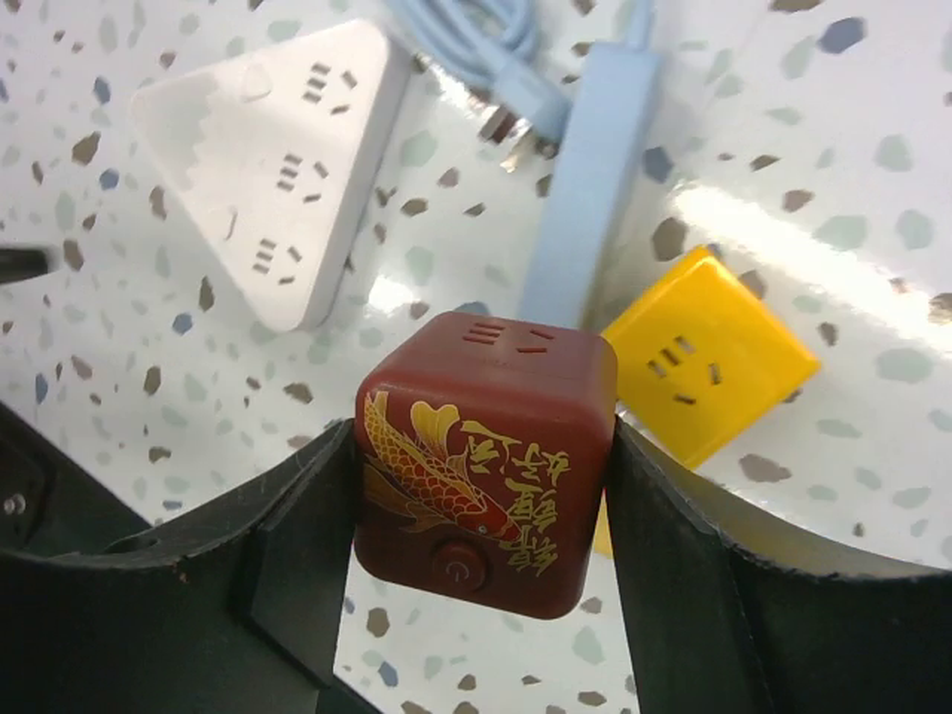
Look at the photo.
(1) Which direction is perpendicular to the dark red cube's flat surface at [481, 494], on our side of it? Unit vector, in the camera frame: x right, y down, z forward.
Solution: [-0.24, 0.31, -0.92]
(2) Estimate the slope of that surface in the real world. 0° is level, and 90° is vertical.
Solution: 13°.
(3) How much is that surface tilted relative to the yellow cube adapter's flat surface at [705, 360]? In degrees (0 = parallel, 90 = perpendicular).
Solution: 12°.
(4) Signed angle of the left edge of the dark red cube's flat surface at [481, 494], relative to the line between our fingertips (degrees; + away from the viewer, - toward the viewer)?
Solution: 12
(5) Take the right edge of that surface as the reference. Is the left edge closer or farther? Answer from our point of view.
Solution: Farther.
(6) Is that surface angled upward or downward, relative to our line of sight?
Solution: Down.
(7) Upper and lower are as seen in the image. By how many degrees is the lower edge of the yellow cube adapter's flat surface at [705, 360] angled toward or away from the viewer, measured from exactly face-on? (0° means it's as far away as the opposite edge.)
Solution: Away by 7°.
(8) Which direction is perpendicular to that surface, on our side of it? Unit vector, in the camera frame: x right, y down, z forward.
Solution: [-0.33, 0.12, -0.94]
